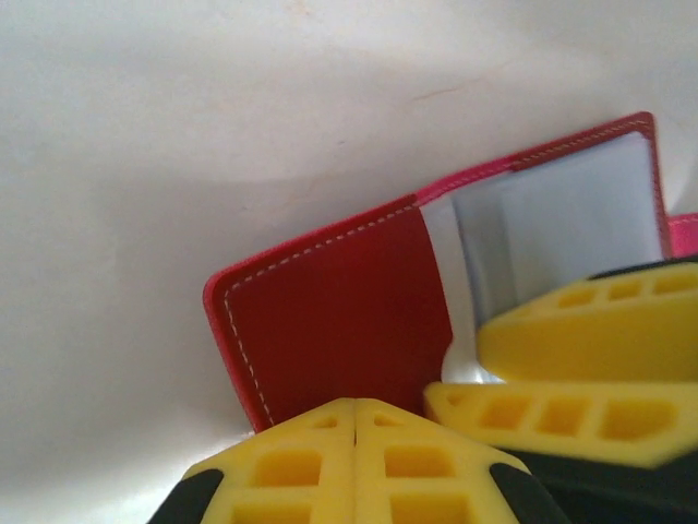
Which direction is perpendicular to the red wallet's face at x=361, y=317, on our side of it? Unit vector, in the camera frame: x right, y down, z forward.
x=0.52, y=0.02, z=-0.85
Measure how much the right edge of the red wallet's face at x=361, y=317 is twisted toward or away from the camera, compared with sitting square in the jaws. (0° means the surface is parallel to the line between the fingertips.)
32 degrees away
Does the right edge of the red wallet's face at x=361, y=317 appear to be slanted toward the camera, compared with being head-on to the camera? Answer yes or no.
no
